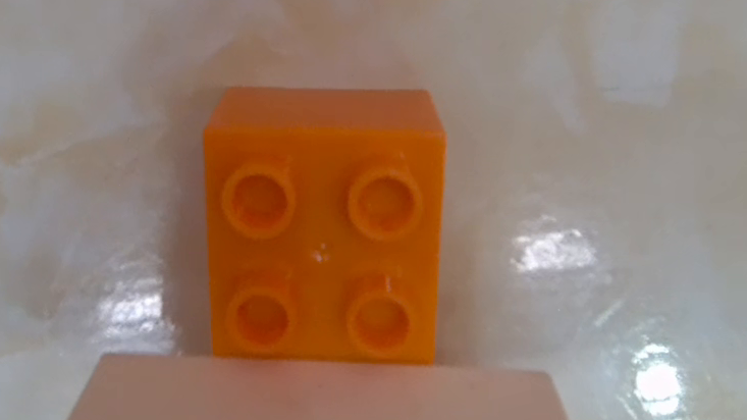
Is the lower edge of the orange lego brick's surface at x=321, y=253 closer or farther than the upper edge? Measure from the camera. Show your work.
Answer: Normal (right, down, forward): (0.07, 0.40, -0.91)
Result: farther
